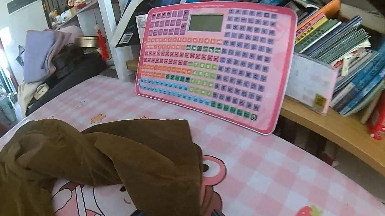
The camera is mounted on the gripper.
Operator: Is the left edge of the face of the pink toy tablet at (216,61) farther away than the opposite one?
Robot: Yes
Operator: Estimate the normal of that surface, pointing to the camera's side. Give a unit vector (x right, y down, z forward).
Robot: x=-0.55, y=0.02, z=-0.83
